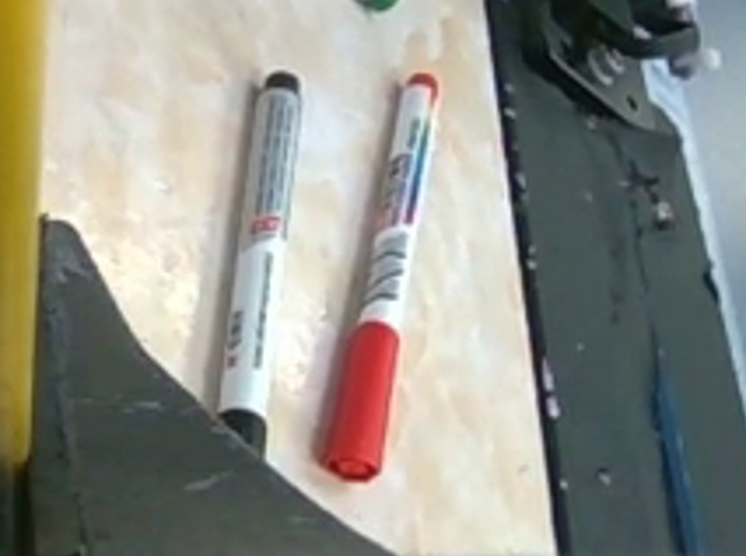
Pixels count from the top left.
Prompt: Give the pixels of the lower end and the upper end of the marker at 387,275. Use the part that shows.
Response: 348,480 and 424,74

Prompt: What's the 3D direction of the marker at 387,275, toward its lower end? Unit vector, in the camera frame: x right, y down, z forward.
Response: (-0.14, 0.69, -0.71)

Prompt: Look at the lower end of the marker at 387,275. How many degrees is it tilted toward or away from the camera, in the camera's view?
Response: Toward the camera by 46°

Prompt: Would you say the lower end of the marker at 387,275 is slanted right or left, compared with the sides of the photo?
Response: Left

